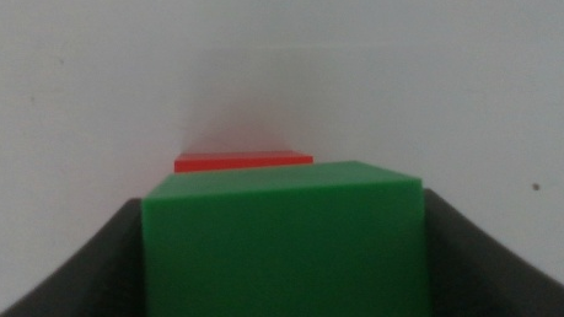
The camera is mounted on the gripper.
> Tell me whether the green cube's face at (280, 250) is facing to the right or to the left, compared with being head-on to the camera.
To the right.
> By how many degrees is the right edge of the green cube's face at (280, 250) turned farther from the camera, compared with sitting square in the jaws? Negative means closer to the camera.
8
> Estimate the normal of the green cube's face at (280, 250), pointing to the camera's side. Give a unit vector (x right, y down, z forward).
(0.14, 0.01, -0.99)
